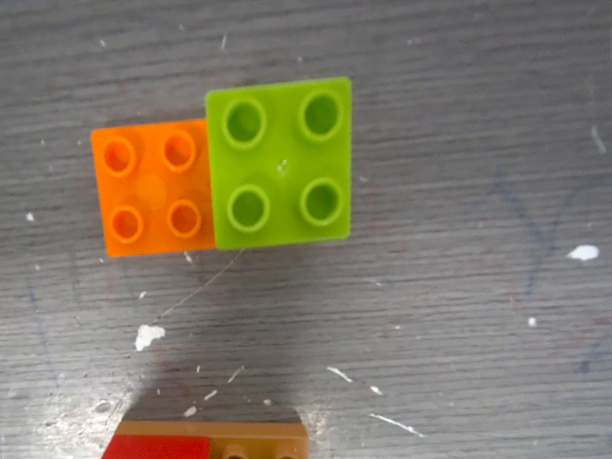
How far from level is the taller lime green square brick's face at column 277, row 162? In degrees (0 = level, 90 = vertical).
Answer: 3°
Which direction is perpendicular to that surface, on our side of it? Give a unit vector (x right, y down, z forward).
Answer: (0.13, 0.01, -0.99)
